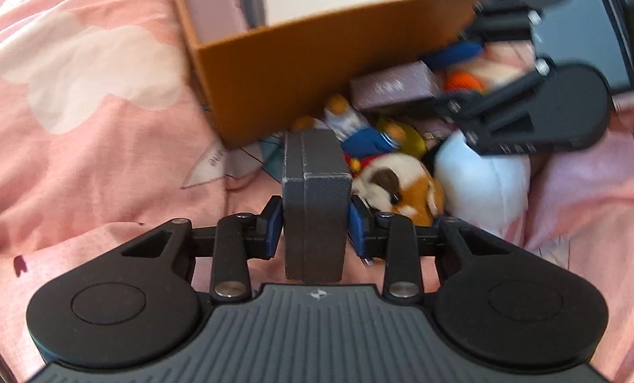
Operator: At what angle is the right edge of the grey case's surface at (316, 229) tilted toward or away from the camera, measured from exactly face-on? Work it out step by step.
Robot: Normal (right, down, forward): x=0.04, y=0.47, z=-0.88
Result: away from the camera by 2 degrees
